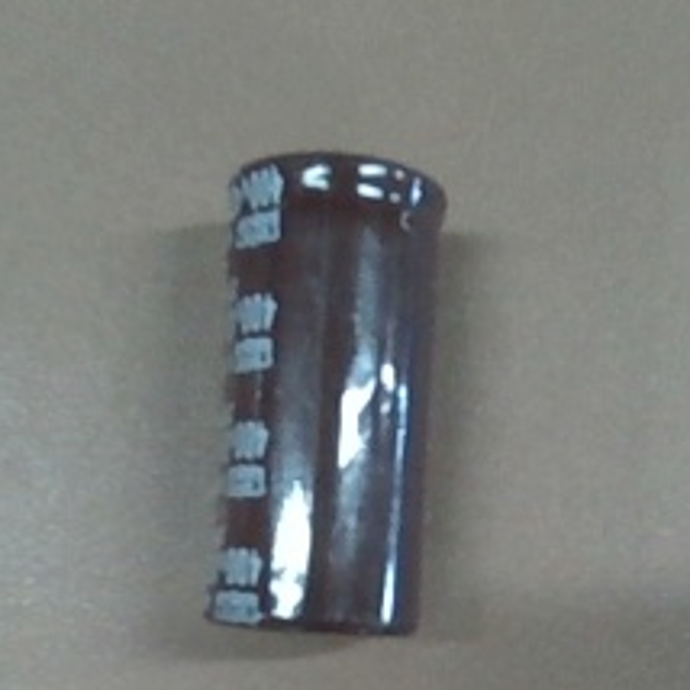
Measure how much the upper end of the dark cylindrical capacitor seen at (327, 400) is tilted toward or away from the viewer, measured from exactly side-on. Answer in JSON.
{"direction": "away", "degrees": 10}

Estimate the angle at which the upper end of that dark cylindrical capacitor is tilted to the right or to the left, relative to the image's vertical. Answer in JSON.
{"direction": "right", "degrees": 3}

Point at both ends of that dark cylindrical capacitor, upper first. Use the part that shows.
(341, 156) and (315, 629)

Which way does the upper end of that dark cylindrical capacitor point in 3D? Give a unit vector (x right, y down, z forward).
x=0.06, y=-0.98, z=0.20

